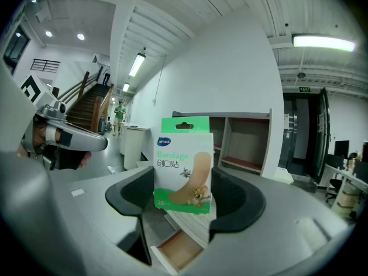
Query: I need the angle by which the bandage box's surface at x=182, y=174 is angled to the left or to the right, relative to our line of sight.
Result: 9° to the left
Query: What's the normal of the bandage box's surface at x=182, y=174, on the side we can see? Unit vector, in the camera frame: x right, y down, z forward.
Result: (-0.13, 0.02, -0.99)
